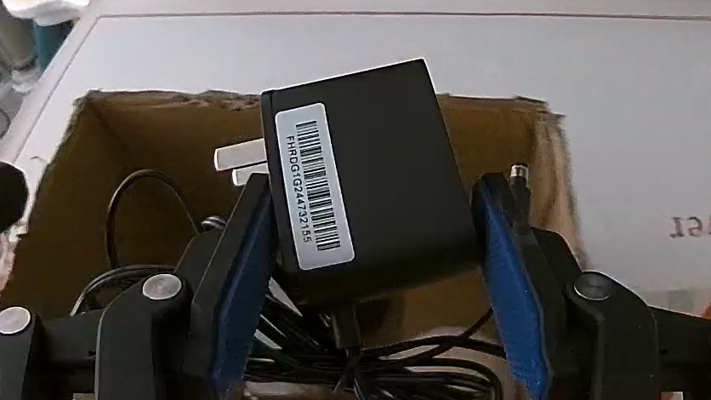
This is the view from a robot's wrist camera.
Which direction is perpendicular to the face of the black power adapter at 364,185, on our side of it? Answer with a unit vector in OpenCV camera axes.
(-0.14, -0.37, -0.92)
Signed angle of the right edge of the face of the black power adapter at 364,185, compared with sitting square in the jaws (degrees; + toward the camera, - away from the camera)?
7
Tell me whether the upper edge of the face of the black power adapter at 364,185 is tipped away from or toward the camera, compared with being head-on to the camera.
Away.
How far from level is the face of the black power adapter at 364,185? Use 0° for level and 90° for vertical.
7 degrees.
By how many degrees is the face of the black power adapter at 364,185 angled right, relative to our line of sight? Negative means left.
-8
